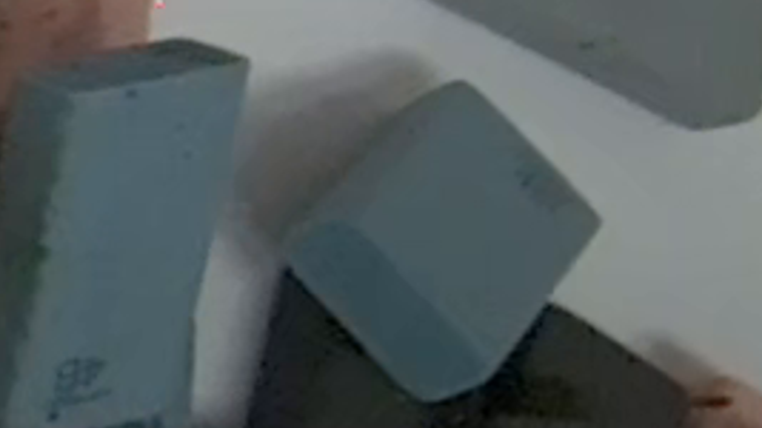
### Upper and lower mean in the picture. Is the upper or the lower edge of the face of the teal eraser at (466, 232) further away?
The upper edge.

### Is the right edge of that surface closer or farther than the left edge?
Farther.

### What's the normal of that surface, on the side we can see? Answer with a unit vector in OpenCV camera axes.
x=0.75, y=-0.44, z=-0.49

